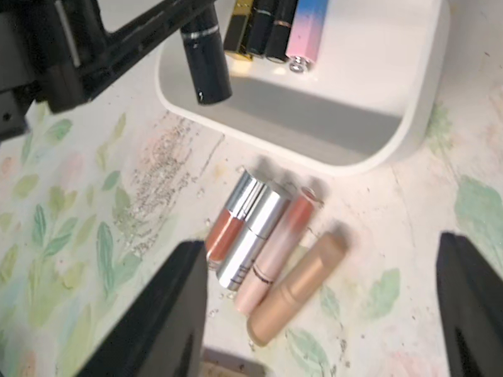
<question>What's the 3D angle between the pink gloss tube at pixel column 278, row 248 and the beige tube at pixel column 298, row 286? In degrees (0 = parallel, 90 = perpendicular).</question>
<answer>12°</answer>
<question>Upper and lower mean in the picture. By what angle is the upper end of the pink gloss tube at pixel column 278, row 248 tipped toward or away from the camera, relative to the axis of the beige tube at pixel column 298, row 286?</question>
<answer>away from the camera by 6°</answer>
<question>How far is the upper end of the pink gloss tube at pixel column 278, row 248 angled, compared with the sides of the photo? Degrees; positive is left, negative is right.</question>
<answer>-31</answer>
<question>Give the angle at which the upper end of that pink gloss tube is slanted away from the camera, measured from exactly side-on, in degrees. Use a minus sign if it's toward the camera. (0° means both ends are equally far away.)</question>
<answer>-20</answer>
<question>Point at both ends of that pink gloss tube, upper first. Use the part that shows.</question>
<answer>column 312, row 192 and column 240, row 312</answer>
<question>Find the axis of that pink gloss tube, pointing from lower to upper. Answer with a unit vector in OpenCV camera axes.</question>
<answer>x=0.55, y=-0.79, z=-0.28</answer>
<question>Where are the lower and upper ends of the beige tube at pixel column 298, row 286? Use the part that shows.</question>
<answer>column 251, row 339 and column 341, row 237</answer>
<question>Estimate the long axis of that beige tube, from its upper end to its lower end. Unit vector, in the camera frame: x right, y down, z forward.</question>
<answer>x=-0.64, y=0.66, z=0.40</answer>
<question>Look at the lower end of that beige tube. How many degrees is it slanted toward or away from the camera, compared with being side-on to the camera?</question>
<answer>away from the camera by 27°</answer>
